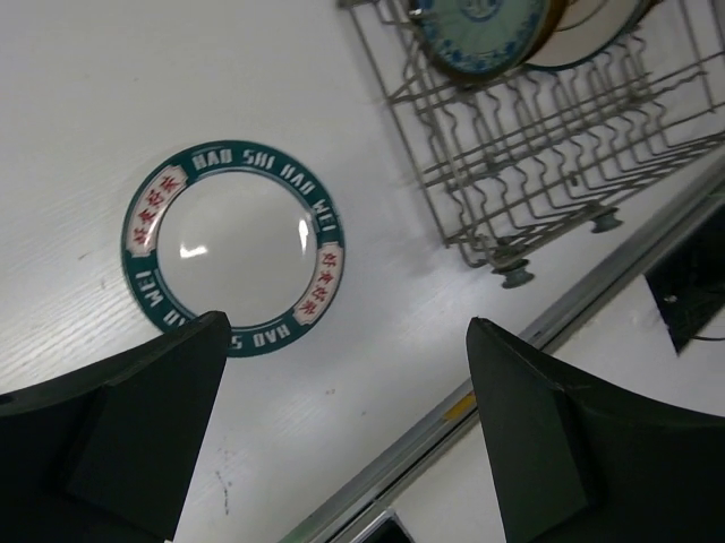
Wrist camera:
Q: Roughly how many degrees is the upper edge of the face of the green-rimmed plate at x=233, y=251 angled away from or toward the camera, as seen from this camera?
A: 3 deg away from the camera
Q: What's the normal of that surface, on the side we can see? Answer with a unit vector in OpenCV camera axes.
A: x=0.34, y=0.00, z=-0.94
